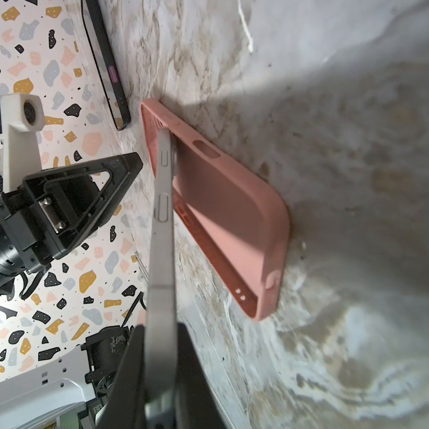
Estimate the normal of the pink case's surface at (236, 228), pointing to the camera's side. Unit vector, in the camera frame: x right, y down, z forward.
(-0.85, 0.35, -0.39)
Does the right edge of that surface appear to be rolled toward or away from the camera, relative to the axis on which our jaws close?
Toward.
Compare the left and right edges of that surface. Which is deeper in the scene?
Left.
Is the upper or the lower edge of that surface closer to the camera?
Upper.
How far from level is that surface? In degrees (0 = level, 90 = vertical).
1 degree.
